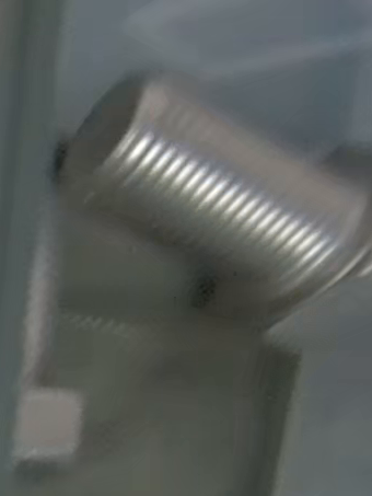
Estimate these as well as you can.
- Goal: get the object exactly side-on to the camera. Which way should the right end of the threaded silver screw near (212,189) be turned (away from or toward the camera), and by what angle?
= turn it 23 degrees toward the camera
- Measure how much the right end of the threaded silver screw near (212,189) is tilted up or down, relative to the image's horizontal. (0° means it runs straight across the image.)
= 29 degrees down
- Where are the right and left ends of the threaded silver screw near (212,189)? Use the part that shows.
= (350,267) and (86,118)
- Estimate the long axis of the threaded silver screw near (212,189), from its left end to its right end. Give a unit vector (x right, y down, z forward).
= (0.75, 0.53, 0.41)
